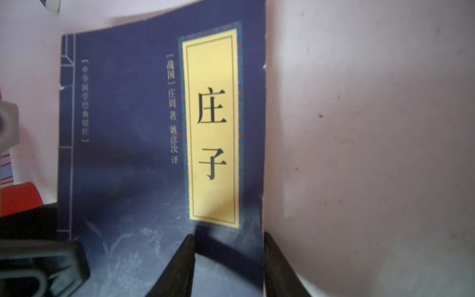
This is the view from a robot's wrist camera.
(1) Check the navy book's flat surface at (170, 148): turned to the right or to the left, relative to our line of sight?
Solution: Left.
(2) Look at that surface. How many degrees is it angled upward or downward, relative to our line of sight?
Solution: 6° down.
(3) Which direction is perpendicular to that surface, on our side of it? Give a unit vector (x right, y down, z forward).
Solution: (-0.24, 0.09, -0.97)
